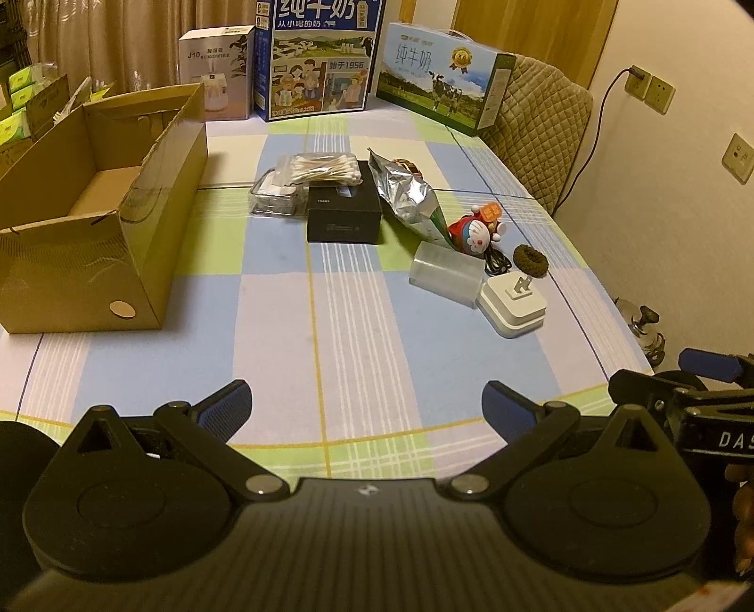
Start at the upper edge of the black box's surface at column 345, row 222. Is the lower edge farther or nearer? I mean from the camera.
farther
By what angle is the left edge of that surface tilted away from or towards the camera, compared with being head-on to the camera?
5 degrees towards the camera
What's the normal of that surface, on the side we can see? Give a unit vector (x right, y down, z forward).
[0.14, 0.71, -0.69]
